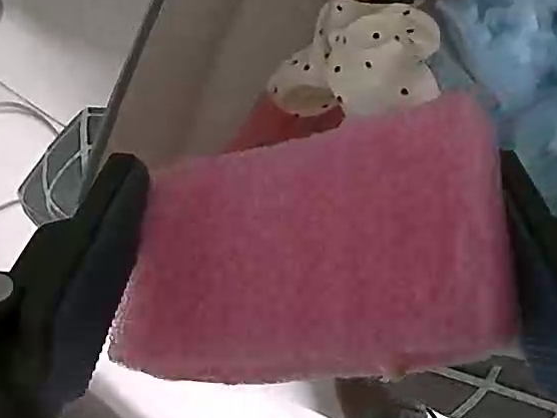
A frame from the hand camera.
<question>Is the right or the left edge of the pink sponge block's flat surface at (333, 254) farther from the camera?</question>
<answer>Left.</answer>
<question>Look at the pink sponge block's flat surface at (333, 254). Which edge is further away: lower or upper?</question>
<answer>Upper.</answer>
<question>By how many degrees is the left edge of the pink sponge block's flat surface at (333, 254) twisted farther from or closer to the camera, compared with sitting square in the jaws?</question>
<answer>23 deg farther.</answer>
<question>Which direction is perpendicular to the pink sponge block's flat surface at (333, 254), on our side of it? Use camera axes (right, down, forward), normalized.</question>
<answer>[-0.41, -0.37, -0.83]</answer>
